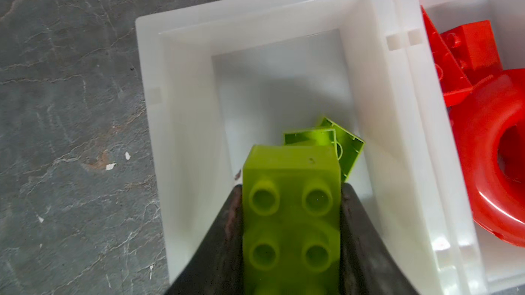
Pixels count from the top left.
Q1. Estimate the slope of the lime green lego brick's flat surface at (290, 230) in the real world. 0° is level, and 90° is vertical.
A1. 4 deg

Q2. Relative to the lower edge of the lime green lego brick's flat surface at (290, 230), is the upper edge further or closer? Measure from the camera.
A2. closer

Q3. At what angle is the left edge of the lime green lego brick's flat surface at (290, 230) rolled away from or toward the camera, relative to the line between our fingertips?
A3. 4 deg away from the camera

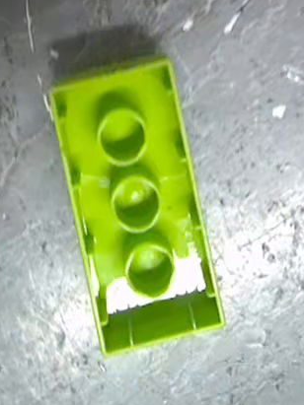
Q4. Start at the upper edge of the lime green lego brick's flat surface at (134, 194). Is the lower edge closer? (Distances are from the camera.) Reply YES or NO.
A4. NO

